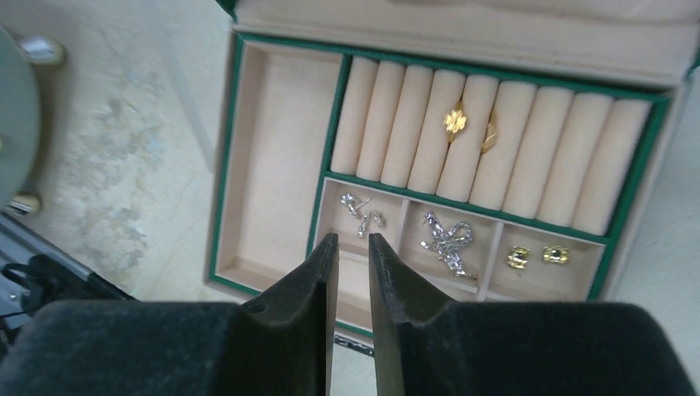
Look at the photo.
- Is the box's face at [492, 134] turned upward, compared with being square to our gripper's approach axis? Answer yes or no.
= yes
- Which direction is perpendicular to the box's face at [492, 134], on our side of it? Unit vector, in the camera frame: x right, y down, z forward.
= [-0.34, 0.26, -0.91]
